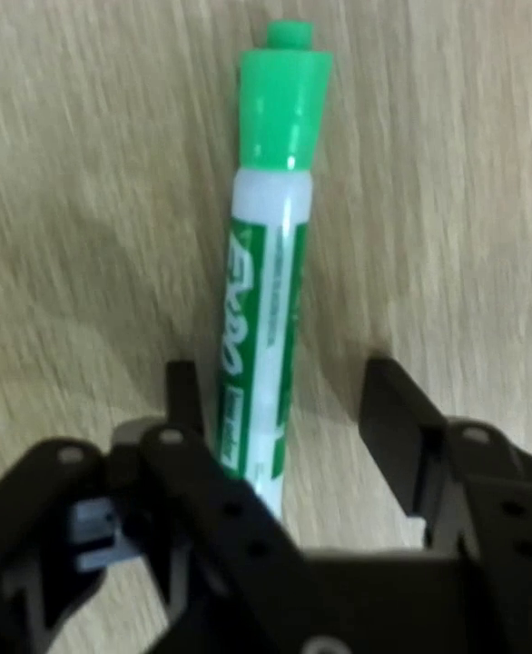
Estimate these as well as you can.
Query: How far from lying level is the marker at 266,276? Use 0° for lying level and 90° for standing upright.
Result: 1°
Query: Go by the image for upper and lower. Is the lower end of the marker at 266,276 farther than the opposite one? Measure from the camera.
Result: yes
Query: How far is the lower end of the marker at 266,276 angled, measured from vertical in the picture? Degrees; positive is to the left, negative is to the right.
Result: 5
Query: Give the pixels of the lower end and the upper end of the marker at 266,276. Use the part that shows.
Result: 245,514 and 289,21
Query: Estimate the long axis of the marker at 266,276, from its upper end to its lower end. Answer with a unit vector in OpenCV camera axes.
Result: (-0.08, 0.94, 0.34)
